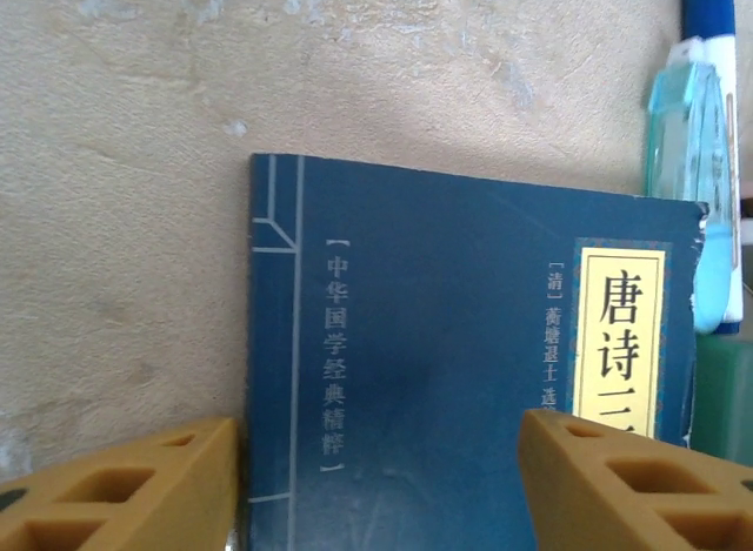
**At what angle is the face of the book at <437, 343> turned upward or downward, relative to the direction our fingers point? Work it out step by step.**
Normal (right, down, forward): (0.41, 0.06, -0.91)
Fingers: (0.00, -0.46, 0.89)
Result: 23° up.

